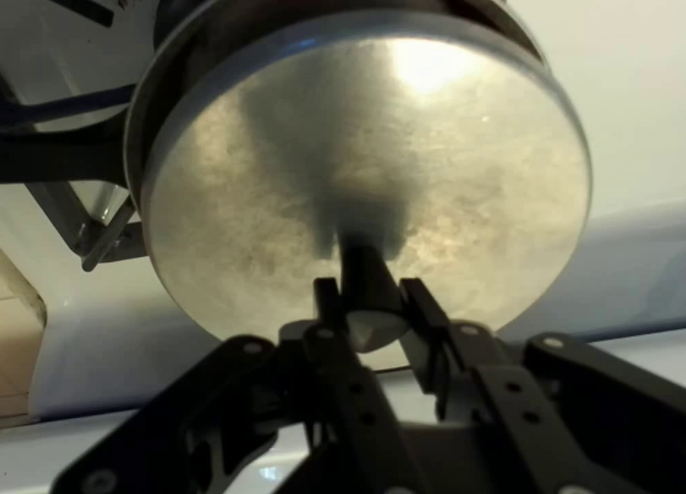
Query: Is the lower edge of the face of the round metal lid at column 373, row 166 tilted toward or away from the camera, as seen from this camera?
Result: away
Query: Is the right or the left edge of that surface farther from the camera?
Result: right
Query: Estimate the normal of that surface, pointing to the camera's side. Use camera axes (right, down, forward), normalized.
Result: [0.08, 0.65, -0.75]
